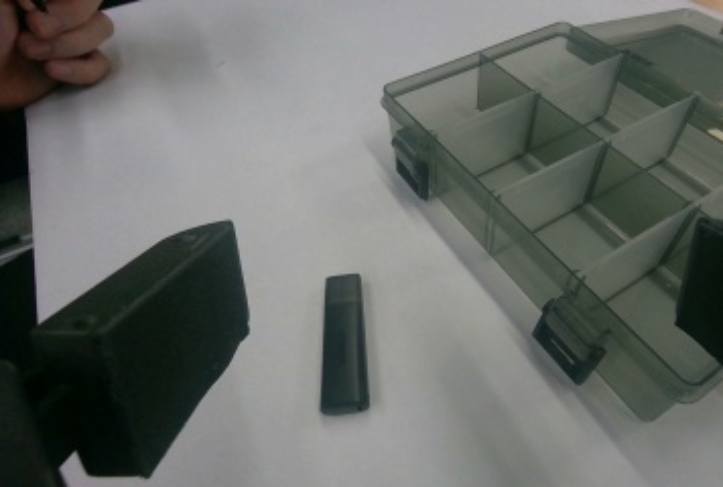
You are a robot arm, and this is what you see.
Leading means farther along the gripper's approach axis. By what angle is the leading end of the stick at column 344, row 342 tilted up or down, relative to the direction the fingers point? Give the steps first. Ends: upper column 342, row 274; lower column 346, row 413
Axis, lower to upper (right, down, forward): (-0.05, -0.76, 0.65)
Fingers: (0.14, -0.31, 0.94)
Result: up by 32 deg
